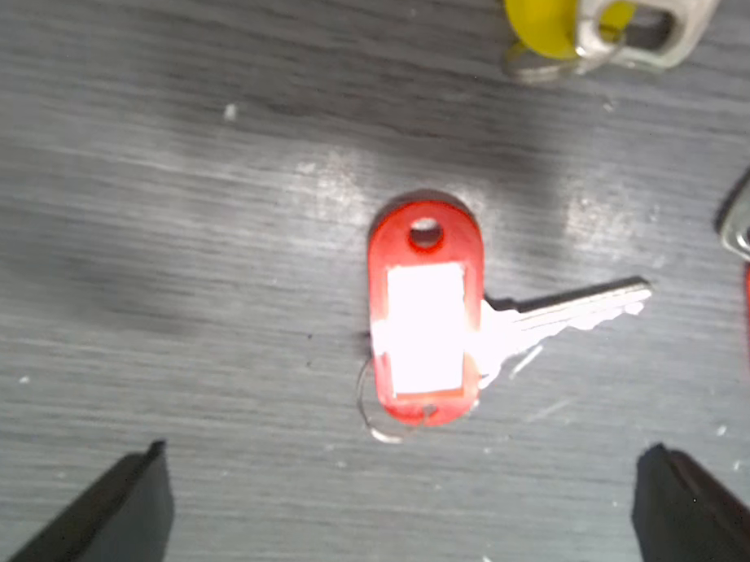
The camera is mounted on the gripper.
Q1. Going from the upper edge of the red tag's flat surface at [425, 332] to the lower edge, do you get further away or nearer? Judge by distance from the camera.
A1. further away

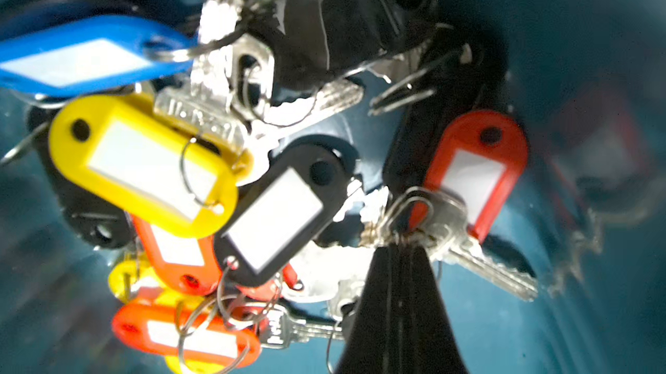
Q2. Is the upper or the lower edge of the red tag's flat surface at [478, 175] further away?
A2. lower

